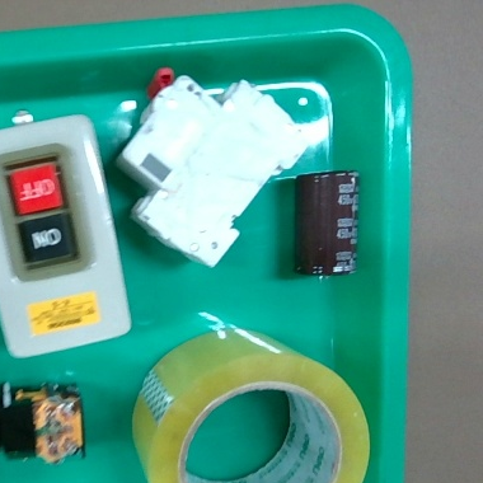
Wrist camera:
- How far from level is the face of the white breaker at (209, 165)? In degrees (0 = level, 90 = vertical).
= 2 degrees
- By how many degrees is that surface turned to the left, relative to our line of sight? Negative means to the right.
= -17
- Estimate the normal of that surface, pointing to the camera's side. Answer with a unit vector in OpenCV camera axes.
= [0.36, 0.06, -0.93]
